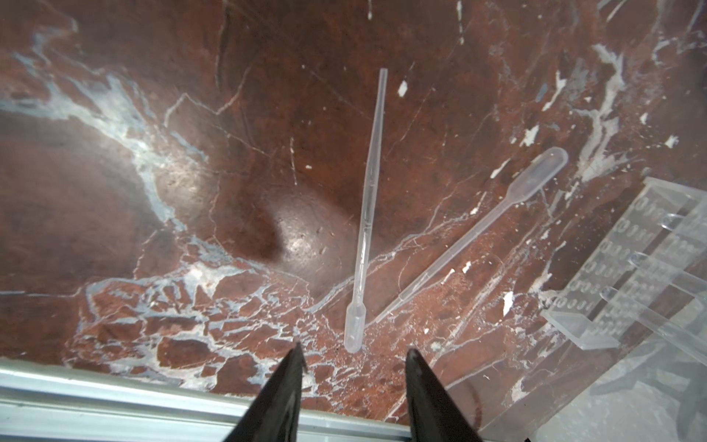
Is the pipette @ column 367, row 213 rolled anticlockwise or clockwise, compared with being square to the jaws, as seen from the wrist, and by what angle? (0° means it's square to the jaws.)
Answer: 4° clockwise.
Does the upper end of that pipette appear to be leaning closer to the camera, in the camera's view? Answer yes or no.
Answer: Yes.
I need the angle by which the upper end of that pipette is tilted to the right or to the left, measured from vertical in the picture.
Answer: 6° right.
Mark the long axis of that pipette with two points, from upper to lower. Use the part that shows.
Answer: column 383, row 68 and column 351, row 352
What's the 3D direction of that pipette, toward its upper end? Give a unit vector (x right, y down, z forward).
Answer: x=0.08, y=-0.88, z=-0.46
